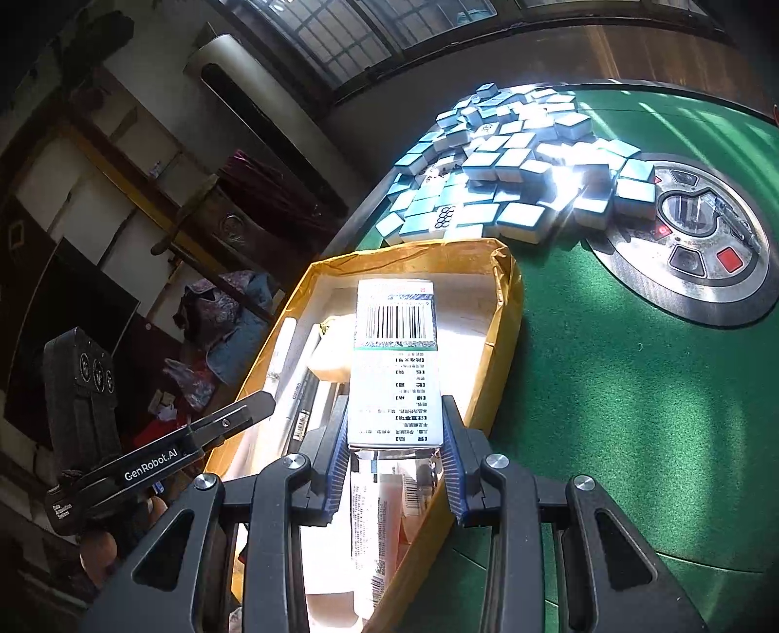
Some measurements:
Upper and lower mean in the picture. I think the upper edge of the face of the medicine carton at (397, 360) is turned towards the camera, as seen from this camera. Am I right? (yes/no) No
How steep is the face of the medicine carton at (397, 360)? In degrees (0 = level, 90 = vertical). 31°
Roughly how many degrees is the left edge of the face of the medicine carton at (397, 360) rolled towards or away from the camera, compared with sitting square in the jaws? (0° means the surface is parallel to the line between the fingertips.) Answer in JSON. {"direction": "away", "degrees": 1}
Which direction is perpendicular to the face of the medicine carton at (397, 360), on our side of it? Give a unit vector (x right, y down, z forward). (-0.01, -0.56, -0.83)
